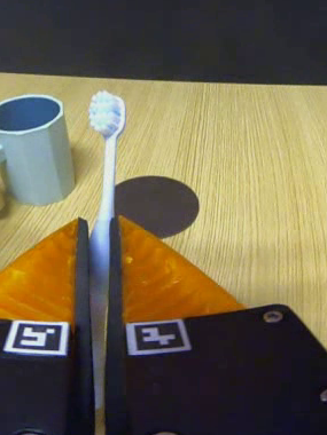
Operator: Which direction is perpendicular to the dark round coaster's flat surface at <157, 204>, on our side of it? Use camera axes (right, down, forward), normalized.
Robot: x=-0.01, y=-0.64, z=-0.77
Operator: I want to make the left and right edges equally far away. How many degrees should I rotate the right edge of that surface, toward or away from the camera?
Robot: Turn it away from the camera by 2°.
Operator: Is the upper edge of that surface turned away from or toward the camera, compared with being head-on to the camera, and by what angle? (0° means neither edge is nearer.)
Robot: Away by 42°.
